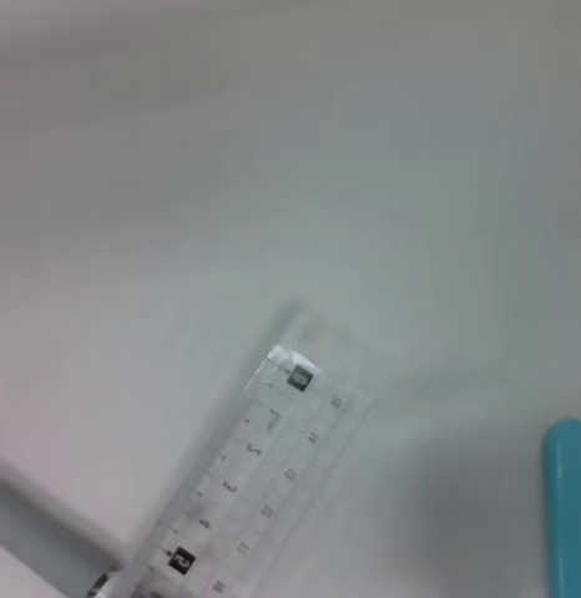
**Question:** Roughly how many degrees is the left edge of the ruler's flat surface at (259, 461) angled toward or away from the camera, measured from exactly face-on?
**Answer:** 8 deg away from the camera

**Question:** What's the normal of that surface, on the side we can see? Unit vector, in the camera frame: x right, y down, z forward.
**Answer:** x=-0.11, y=-0.28, z=-0.96

